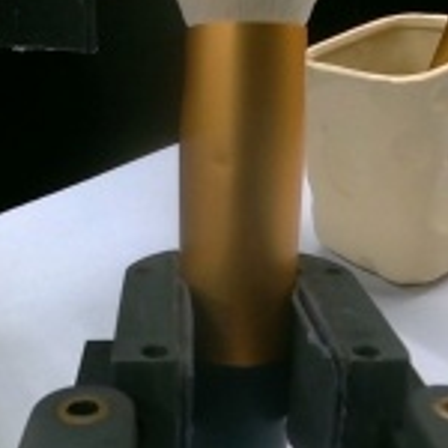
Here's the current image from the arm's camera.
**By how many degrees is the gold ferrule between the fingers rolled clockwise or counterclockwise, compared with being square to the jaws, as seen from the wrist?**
0°

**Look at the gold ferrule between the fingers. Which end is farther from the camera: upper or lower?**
lower

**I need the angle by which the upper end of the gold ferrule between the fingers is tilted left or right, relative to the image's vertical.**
right by 1°

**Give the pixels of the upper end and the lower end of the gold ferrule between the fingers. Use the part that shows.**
242,22 and 234,365

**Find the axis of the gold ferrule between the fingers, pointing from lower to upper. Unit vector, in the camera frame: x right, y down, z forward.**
x=0.02, y=-0.98, z=-0.21

